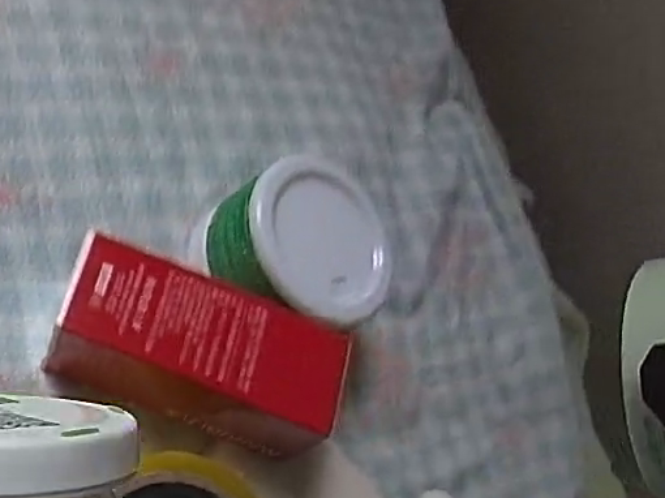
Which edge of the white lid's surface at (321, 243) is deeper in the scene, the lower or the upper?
The upper edge
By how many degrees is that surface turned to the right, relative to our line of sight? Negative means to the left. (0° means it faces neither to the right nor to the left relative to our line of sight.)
39
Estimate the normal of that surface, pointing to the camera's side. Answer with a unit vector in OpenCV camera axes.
x=0.58, y=-0.39, z=-0.71
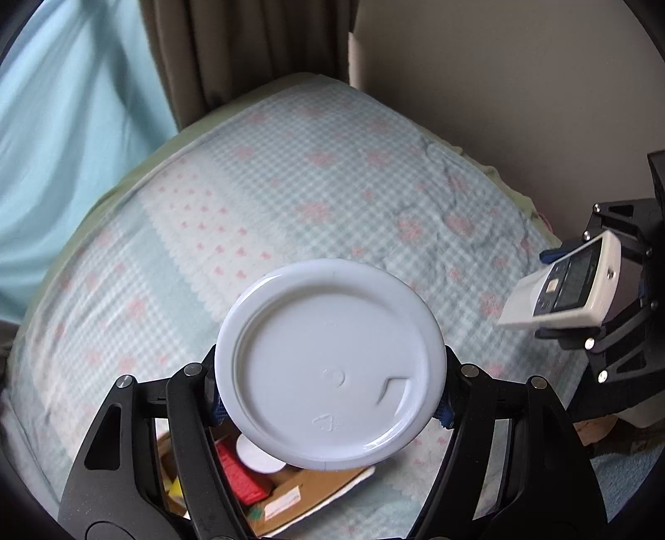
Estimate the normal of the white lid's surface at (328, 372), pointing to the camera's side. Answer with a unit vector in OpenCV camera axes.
x=0.01, y=-0.26, z=-0.97
